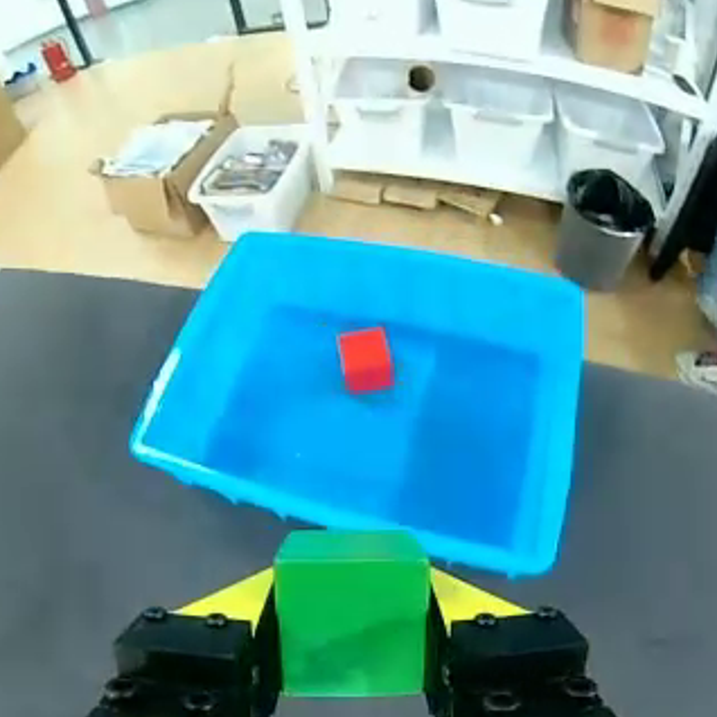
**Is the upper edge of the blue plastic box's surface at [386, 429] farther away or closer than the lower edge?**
farther away

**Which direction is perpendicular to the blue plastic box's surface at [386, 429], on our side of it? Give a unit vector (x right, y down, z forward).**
x=-0.13, y=-0.52, z=-0.85

